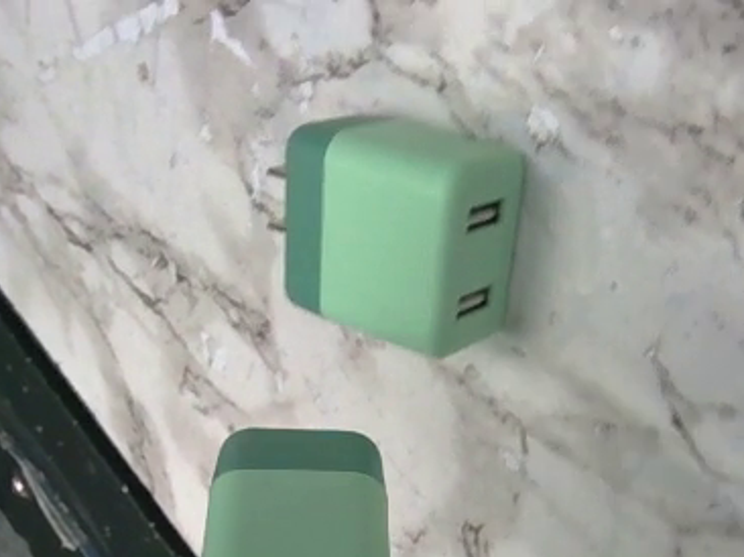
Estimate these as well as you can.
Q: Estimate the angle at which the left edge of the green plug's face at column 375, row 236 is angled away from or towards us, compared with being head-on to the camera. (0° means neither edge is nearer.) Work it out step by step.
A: Normal (right, down, forward): x=-0.63, y=0.19, z=-0.76
Result: away by 39 degrees
